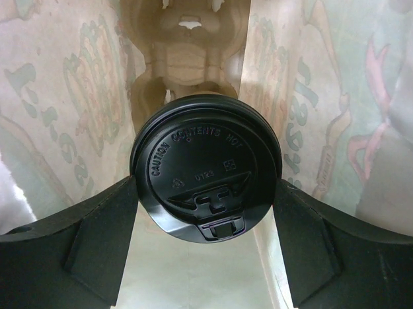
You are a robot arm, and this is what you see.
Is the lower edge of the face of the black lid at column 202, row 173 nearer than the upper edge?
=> No
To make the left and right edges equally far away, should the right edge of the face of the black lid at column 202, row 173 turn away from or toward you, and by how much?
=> 0 degrees
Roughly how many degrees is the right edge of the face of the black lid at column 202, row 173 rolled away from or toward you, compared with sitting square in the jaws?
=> Away from me by 1 degree
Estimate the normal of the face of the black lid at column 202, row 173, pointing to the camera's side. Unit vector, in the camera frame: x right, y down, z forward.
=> x=0.02, y=0.29, z=-0.96
